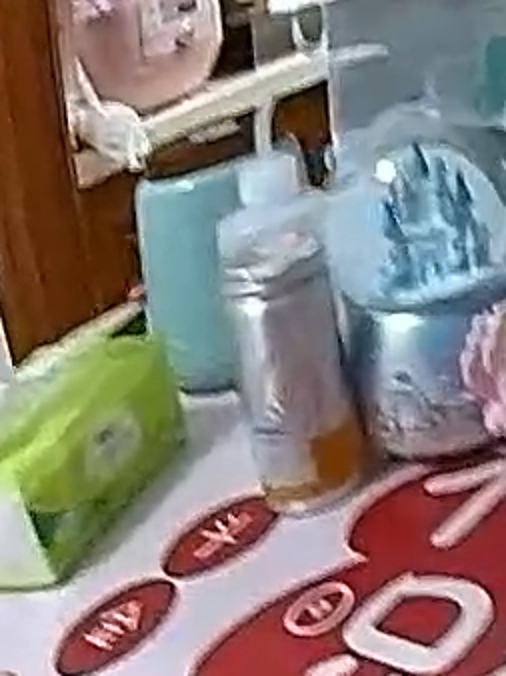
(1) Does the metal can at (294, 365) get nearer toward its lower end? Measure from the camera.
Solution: no
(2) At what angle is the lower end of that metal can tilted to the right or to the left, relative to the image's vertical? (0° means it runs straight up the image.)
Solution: right by 10°
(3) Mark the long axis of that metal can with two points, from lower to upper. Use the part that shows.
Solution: (323, 503) and (272, 226)
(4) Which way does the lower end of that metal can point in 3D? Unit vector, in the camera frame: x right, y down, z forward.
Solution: [0.24, 0.94, 0.23]
